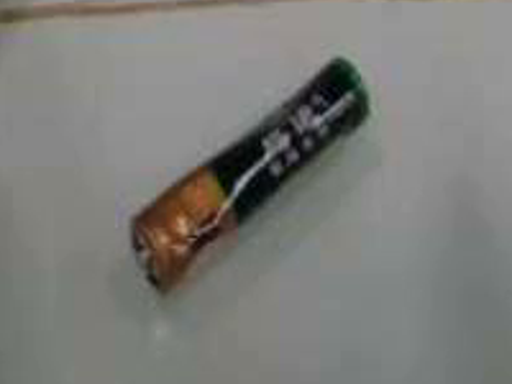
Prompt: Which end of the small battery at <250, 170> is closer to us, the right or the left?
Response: The left end

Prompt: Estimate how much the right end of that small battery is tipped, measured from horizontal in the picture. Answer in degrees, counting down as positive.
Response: -38

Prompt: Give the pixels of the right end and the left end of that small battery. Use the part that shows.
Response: <362, 81> and <137, 259>

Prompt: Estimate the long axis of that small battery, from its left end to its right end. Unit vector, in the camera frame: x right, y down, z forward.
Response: [0.80, -0.48, 0.36]

